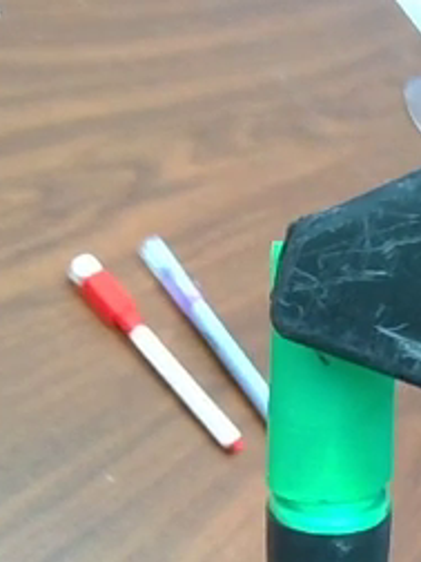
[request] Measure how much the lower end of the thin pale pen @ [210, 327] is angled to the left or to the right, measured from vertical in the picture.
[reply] right by 37°
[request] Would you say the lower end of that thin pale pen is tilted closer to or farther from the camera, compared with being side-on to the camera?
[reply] closer
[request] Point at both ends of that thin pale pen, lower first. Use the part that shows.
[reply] [272, 409] and [144, 240]
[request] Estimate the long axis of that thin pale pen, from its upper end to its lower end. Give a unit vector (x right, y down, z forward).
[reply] [0.57, 0.75, -0.34]
